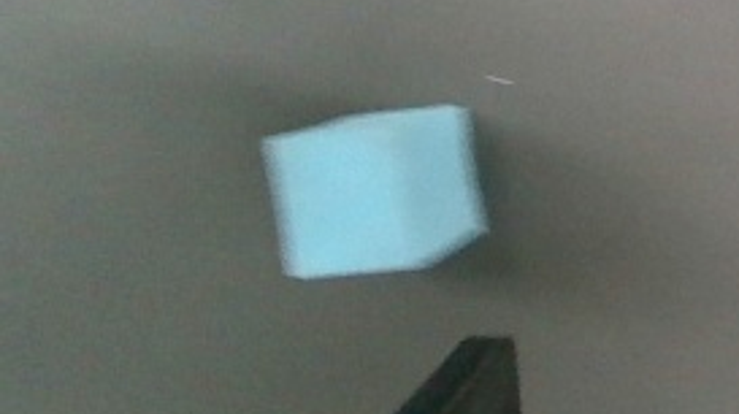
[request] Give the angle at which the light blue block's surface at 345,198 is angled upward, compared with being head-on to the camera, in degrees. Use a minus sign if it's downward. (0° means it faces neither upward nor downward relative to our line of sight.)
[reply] -12
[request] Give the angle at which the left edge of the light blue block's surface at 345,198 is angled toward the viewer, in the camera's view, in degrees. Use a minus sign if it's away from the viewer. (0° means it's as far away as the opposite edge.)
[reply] -31
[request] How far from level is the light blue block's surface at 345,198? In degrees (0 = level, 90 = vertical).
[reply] 4°.
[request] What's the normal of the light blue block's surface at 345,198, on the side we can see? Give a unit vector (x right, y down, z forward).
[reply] (-0.49, 0.18, -0.85)
